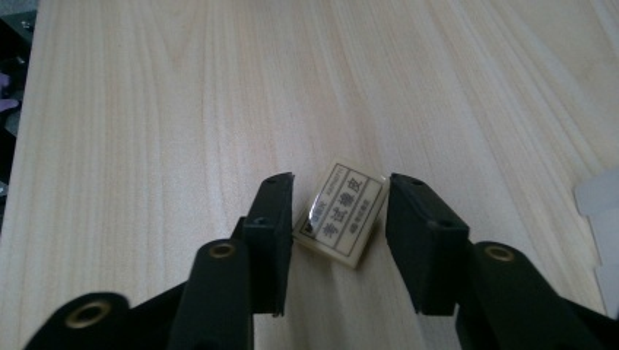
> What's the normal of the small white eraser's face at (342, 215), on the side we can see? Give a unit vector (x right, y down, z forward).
(-0.02, -0.35, -0.94)
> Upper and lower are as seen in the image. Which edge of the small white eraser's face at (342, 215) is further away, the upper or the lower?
upper
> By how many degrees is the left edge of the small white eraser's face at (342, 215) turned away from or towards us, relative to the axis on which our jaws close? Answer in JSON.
{"direction": "away", "degrees": 2}
